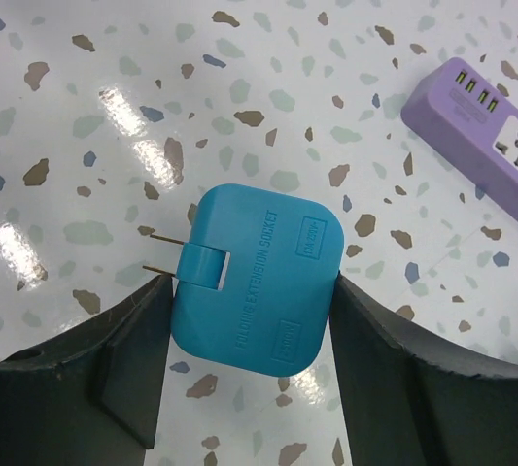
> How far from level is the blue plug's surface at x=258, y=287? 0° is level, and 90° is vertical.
13°
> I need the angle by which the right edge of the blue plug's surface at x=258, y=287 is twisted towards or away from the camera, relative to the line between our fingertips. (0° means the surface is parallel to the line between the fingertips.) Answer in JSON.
{"direction": "away", "degrees": 1}
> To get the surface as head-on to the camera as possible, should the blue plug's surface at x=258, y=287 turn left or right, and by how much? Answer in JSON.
{"turn": "left", "degrees": 1}
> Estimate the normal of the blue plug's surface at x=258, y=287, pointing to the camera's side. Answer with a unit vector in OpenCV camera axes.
x=0.02, y=-0.11, z=-0.99
